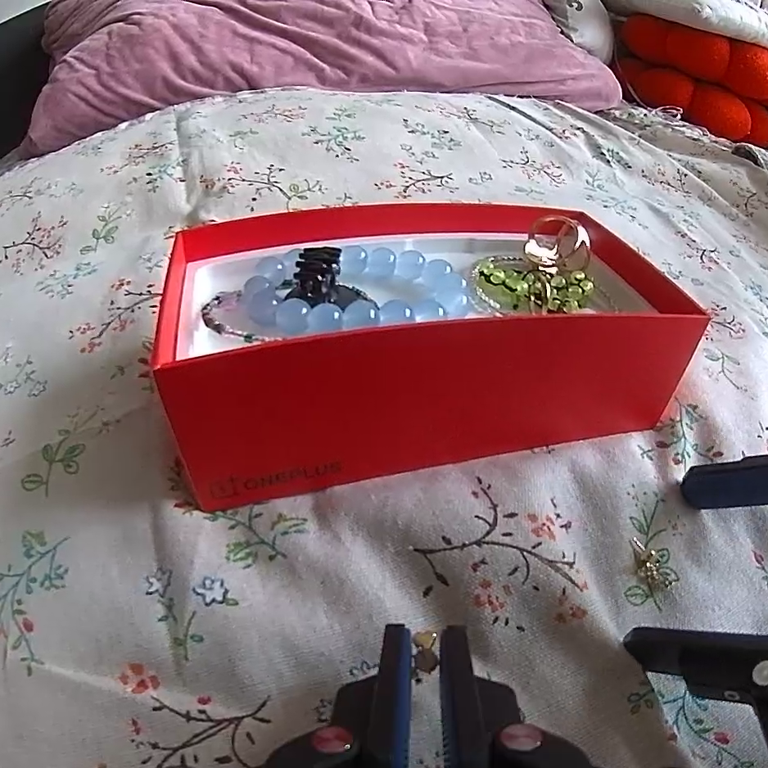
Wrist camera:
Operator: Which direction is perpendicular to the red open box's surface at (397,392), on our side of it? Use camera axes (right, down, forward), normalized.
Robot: x=0.26, y=0.60, z=-0.76
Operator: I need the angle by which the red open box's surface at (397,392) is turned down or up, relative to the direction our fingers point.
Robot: 39° down
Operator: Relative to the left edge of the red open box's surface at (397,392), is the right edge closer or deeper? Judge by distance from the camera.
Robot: Deeper
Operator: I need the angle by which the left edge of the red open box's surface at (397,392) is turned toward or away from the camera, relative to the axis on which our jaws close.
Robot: 18° toward
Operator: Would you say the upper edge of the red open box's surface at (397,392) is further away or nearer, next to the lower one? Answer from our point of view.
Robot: Nearer
